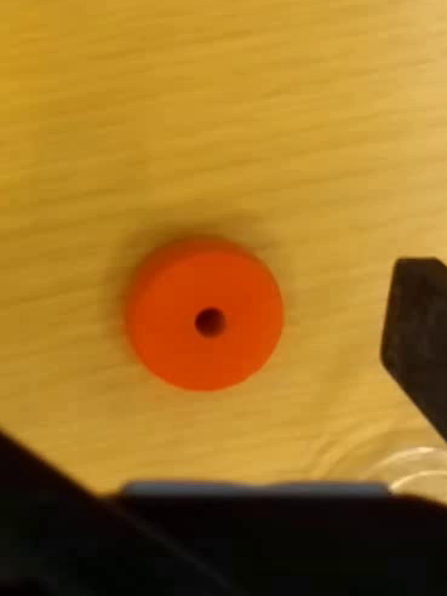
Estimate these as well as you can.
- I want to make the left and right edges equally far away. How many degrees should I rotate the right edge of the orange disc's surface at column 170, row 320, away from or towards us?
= turn it 10° towards us
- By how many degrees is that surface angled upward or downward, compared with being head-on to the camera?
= 23° down
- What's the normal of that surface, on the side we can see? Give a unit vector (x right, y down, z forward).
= x=0.22, y=0.36, z=-0.91
